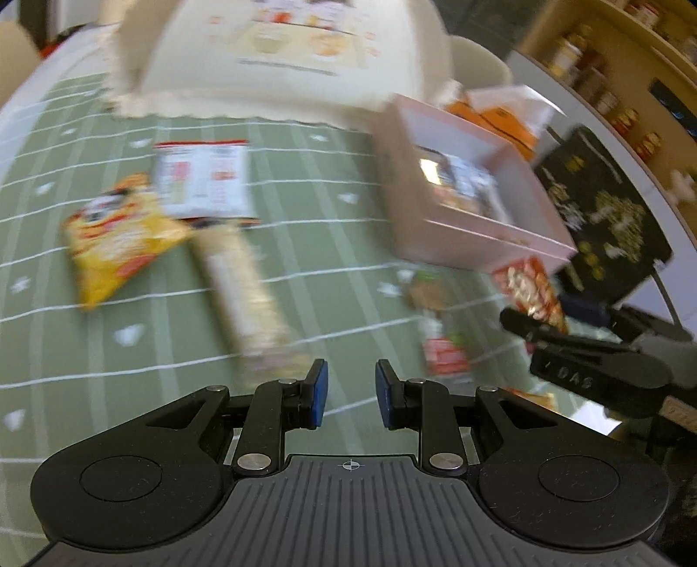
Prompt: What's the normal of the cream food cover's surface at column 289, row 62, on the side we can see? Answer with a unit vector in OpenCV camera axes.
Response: x=0.29, y=0.42, z=-0.86

